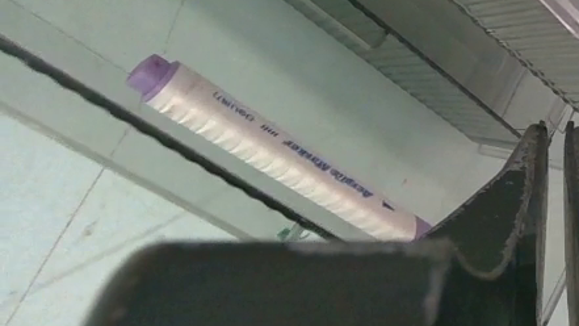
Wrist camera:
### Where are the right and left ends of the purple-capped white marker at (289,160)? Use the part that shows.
(419,243) and (139,64)

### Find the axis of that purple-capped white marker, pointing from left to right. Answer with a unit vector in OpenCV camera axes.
x=0.77, y=0.54, z=0.34

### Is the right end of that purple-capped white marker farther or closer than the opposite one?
farther

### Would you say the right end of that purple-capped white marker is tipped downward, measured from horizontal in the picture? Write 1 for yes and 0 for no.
1

